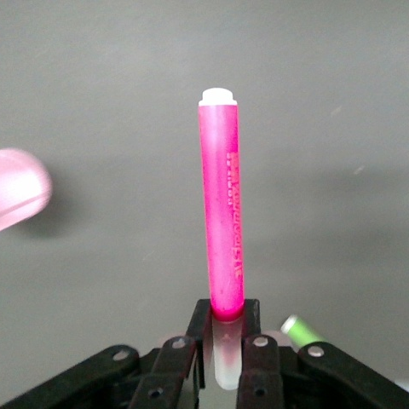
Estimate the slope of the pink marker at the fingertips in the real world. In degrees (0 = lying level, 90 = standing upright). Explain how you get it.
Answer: Ends: upper (216, 88); lower (228, 321)
Axis, lower to upper (right, down, forward): [-0.06, -0.98, -0.18]
Up: [-0.12, 0.29, -0.95]
Result: 6 degrees
